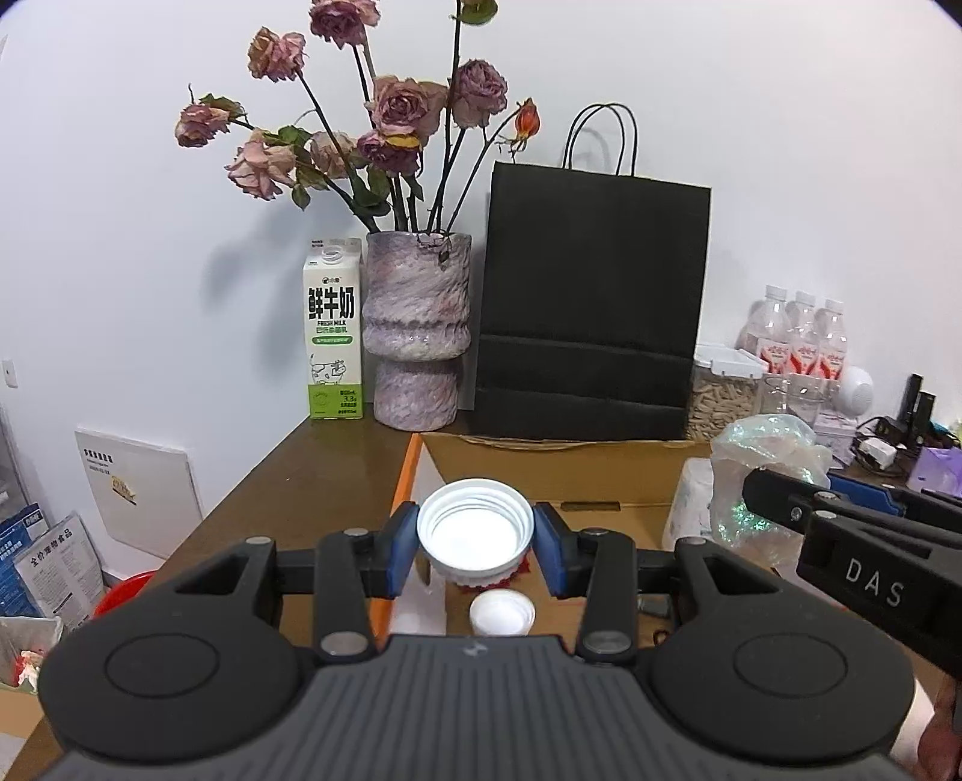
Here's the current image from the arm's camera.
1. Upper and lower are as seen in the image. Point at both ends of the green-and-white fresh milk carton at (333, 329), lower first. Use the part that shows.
(339, 420) and (331, 238)
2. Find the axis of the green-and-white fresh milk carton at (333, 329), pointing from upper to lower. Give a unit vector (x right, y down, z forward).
(-0.02, 0.95, 0.30)
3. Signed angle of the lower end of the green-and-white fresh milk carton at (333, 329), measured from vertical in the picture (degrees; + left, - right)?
-3
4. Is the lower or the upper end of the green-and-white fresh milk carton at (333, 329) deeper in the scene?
lower
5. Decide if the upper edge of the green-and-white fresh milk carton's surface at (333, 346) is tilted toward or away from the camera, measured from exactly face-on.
toward
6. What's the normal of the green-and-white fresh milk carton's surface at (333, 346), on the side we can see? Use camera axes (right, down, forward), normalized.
(0.16, 0.31, -0.94)
